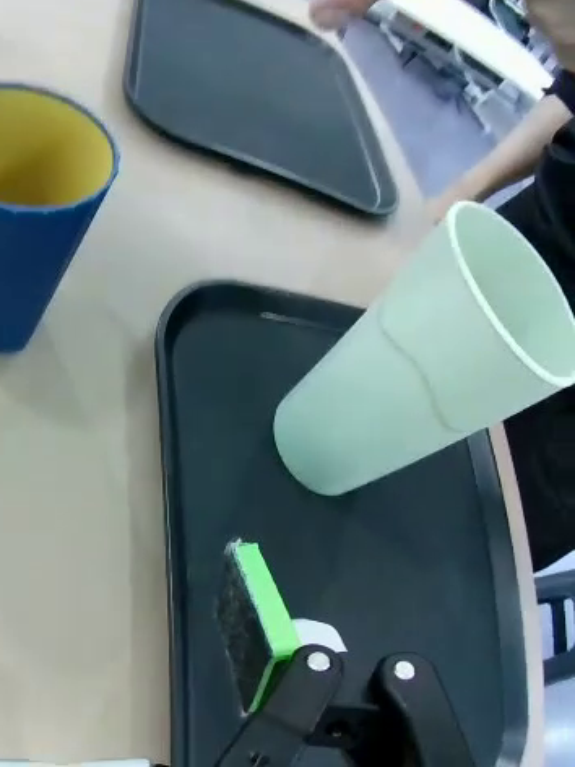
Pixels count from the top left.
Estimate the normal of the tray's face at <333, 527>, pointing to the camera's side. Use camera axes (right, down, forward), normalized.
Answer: (0.53, -0.45, -0.71)
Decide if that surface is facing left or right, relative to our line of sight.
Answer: Right.
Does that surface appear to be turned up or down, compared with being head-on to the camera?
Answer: Up.
